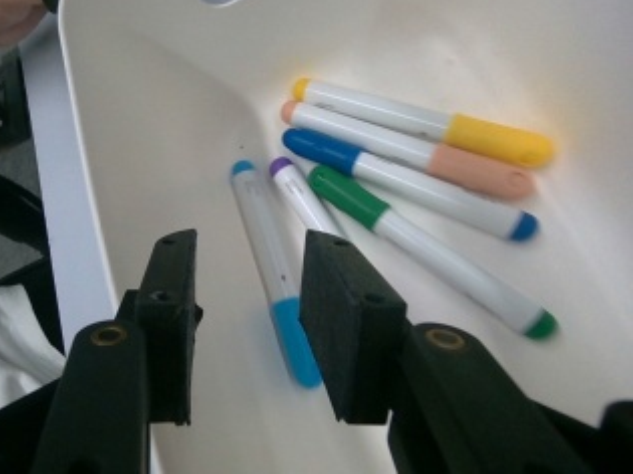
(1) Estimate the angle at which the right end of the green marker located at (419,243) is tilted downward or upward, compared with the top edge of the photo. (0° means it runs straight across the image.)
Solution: Down by 35°
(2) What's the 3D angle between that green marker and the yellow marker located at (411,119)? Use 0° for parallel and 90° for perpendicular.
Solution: 15°
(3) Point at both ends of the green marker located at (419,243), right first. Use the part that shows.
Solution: (550,334) and (313,171)
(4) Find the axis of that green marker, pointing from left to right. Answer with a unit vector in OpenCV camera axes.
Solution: [0.79, 0.60, -0.14]
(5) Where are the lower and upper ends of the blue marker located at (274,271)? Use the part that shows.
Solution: (308,388) and (241,161)
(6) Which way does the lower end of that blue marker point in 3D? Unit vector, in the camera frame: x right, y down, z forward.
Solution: [0.30, 0.90, -0.32]
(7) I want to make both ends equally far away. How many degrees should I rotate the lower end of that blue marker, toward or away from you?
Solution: Turn it away from me by 17°
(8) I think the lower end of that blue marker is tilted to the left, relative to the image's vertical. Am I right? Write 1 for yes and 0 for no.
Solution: 0
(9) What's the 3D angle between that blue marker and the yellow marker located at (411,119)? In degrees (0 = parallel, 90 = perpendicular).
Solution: 47°
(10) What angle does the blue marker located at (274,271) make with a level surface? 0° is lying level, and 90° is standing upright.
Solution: 6°
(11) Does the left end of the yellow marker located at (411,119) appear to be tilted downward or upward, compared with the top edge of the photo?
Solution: Up
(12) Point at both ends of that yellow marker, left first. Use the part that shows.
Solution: (293,88) and (552,155)
